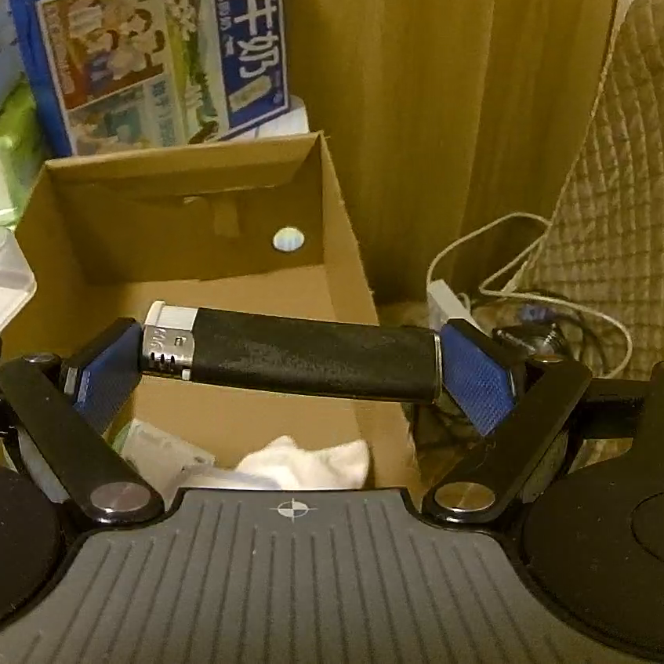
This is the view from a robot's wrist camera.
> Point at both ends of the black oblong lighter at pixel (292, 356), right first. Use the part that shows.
(442, 370) and (142, 335)
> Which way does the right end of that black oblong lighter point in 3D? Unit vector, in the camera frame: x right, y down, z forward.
[0.99, 0.11, 0.07]
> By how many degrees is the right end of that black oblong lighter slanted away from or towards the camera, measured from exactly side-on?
Away by 1 deg
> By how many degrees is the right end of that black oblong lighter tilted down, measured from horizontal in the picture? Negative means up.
7
